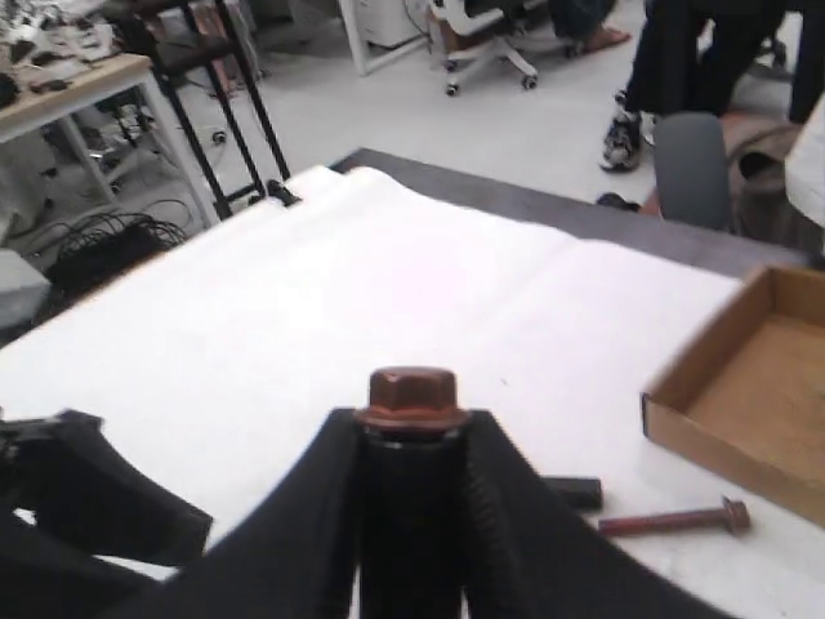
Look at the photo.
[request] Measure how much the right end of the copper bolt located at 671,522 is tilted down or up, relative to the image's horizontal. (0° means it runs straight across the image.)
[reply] Up by 6 degrees
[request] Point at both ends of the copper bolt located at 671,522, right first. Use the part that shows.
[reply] 749,514 and 598,529
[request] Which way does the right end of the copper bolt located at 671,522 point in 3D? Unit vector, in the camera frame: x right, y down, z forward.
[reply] (0.95, -0.19, -0.23)
